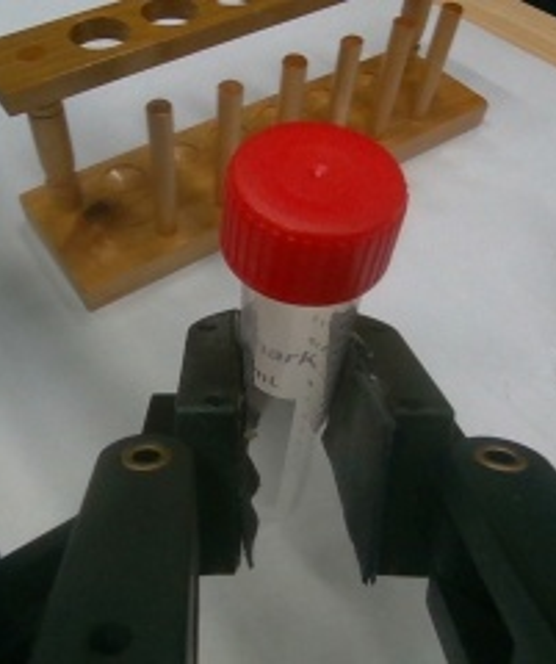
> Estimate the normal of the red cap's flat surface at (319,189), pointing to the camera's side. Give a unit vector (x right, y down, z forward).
[0.09, -0.55, -0.83]
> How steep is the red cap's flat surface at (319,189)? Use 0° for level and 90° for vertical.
4 degrees
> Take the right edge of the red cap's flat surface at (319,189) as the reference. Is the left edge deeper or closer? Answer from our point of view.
Closer
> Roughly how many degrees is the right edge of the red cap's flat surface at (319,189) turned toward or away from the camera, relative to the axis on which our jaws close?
1 degree away from the camera
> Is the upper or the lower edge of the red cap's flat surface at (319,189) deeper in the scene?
The upper edge
